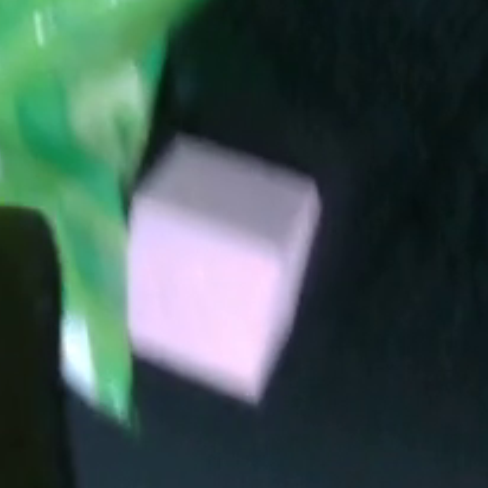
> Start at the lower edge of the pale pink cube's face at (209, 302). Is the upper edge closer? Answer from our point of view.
yes
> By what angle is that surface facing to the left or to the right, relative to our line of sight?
24° to the left
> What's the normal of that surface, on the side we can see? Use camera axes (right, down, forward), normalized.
(-0.35, 0.36, -0.86)
